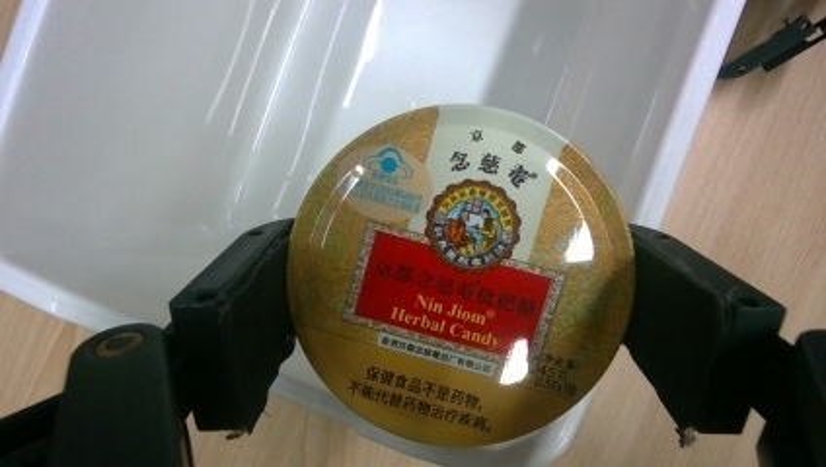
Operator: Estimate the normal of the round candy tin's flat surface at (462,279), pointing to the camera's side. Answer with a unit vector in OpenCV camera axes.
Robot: [-0.04, 0.09, -1.00]
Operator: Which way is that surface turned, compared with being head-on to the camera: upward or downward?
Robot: Downward.
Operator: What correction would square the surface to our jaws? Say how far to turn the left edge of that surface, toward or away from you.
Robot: Turn it toward me by 2 degrees.
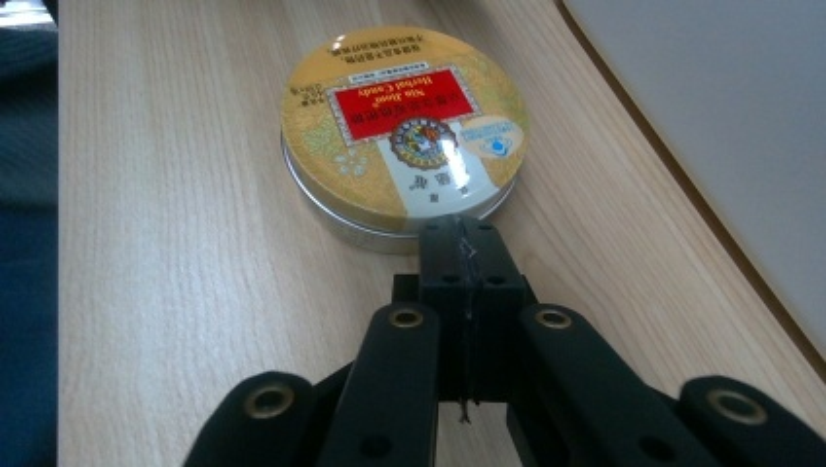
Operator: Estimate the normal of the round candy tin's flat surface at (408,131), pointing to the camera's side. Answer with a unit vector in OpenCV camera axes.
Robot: [0.10, -0.42, -0.90]
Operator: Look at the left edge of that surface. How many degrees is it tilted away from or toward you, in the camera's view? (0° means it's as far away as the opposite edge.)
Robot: Toward me by 7 degrees.
